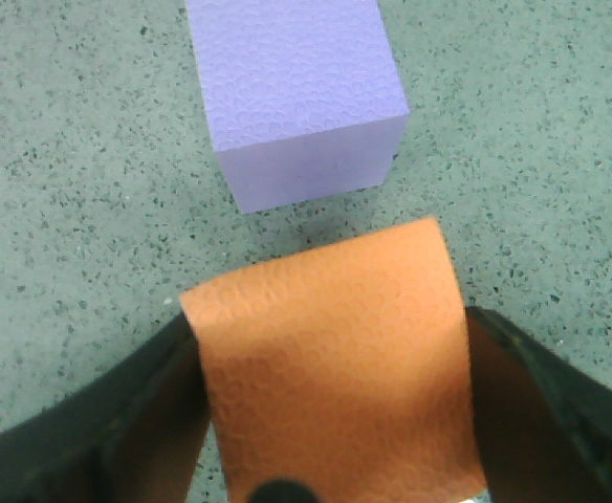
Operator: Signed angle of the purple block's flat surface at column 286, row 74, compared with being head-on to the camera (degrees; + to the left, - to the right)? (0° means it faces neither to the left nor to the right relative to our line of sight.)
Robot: 3
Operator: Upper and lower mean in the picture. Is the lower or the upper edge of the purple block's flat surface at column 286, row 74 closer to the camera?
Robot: The lower edge
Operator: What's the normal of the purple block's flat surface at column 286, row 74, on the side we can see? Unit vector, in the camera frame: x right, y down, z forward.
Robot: [-0.02, -0.23, -0.97]
